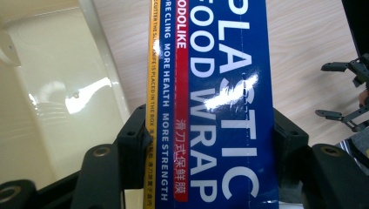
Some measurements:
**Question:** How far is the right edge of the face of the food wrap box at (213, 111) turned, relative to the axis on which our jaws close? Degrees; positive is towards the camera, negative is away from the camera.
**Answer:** -3

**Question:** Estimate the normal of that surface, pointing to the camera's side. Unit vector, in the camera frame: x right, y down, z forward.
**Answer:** x=0.06, y=-0.17, z=-0.98

